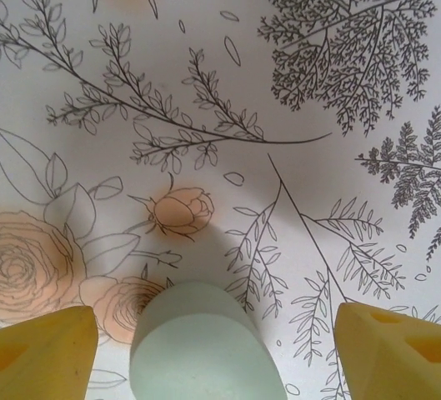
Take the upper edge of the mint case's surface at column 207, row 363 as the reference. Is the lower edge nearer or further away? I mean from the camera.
further away
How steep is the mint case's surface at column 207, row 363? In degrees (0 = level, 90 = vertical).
4 degrees
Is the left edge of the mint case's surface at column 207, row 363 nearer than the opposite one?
yes
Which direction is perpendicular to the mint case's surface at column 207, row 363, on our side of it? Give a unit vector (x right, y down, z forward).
(0.17, 0.16, -0.97)
